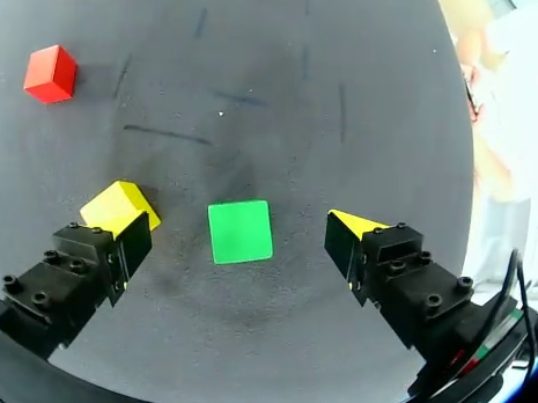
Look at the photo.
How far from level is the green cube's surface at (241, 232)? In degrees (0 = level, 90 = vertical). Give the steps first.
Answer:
Normal (right, down, forward): x=0.17, y=0.05, z=-0.98
Up: x=0.20, y=0.02, z=-0.98
Result: 2 deg
